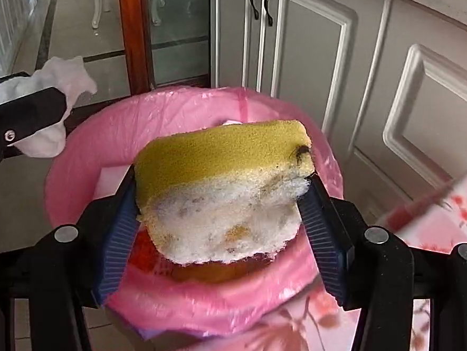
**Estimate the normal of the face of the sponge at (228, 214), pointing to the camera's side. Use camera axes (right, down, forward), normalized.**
[0.16, 0.69, -0.70]

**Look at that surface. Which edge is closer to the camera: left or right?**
the left edge

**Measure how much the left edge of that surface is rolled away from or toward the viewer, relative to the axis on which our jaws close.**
8 deg toward the viewer

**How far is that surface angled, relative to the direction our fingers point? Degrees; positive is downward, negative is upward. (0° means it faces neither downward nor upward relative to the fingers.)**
15

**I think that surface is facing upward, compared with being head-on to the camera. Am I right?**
no

